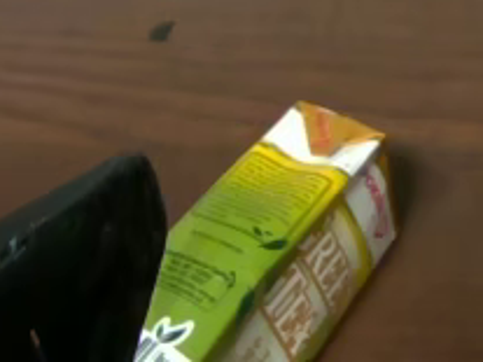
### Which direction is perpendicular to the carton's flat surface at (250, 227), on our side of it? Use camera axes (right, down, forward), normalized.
[-0.15, -0.68, -0.71]

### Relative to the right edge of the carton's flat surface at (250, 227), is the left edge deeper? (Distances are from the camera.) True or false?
true

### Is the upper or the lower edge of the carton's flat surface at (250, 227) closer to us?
lower

